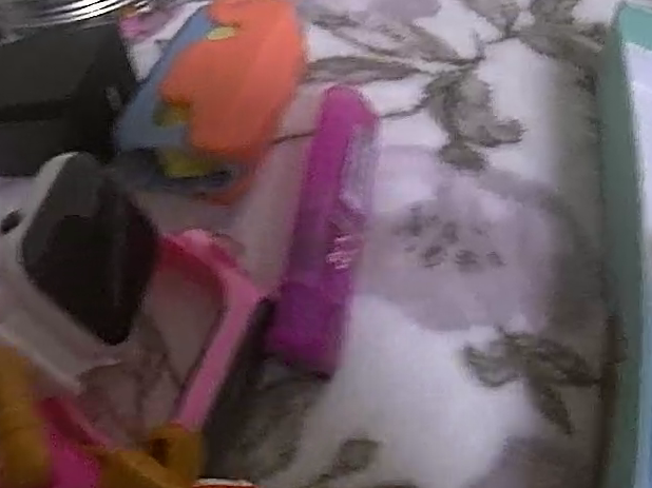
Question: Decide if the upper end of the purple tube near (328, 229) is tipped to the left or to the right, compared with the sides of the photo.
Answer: right

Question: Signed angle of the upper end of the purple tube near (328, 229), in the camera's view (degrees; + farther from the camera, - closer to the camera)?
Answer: 38

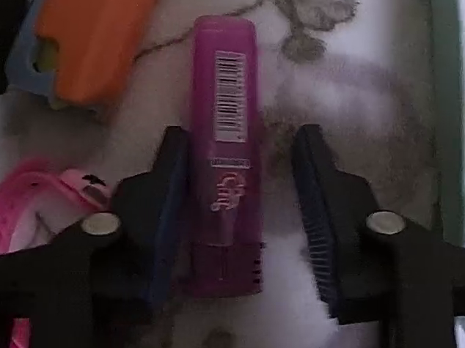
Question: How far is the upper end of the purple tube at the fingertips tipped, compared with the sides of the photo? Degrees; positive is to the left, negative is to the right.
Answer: 0

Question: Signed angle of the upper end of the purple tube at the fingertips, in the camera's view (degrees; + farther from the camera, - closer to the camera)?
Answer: 9

